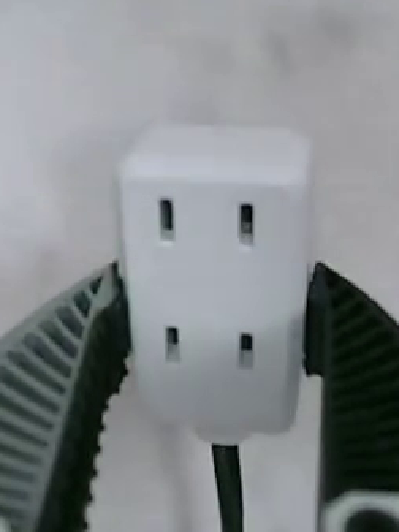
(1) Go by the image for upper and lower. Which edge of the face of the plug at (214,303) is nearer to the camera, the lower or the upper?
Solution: upper
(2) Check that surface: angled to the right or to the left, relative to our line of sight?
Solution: left
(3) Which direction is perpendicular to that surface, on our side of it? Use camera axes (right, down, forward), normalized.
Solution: [-0.14, 0.50, -0.86]
